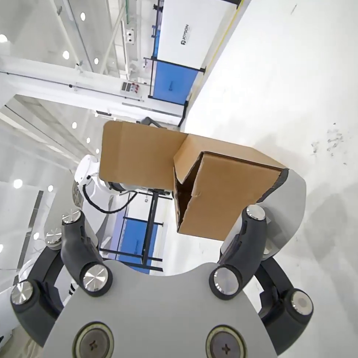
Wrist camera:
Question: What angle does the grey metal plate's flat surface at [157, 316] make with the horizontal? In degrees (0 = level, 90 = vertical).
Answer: 78 degrees

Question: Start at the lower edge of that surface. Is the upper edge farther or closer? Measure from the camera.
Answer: Farther

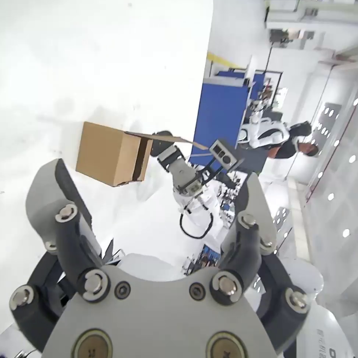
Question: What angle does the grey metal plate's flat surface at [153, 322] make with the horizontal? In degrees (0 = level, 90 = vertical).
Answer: 88 degrees

